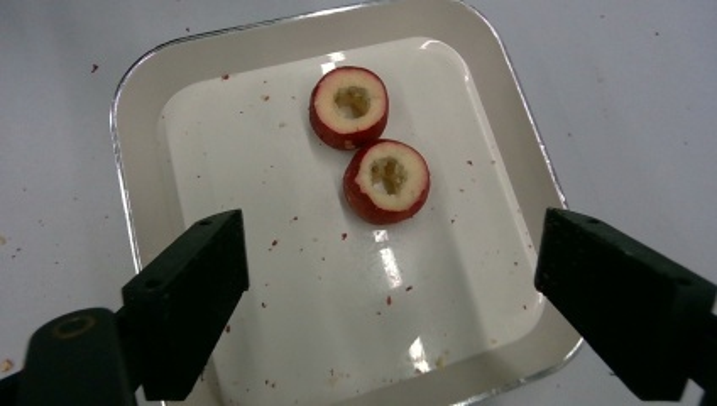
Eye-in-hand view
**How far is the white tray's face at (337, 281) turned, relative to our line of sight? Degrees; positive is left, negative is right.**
-2

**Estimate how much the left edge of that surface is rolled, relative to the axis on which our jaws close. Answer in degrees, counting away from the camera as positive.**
-5

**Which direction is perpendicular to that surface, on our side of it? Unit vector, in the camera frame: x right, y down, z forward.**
x=0.09, y=-0.19, z=-0.98

